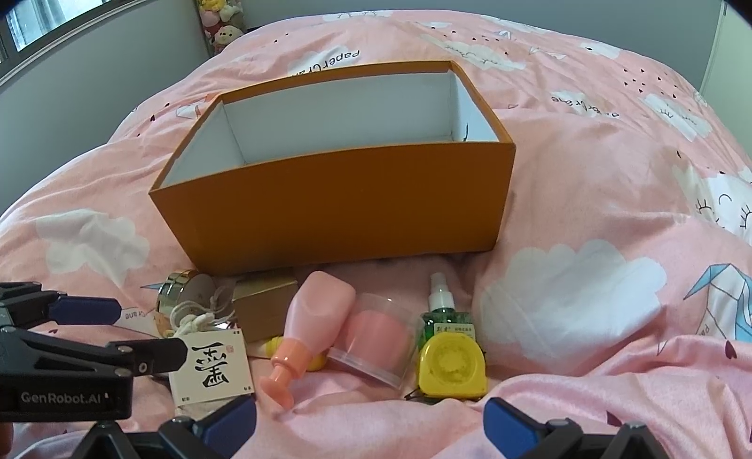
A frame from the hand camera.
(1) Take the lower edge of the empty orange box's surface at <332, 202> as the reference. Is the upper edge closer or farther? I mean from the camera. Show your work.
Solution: Normal (right, down, forward): x=0.03, y=0.67, z=-0.74
Result: closer
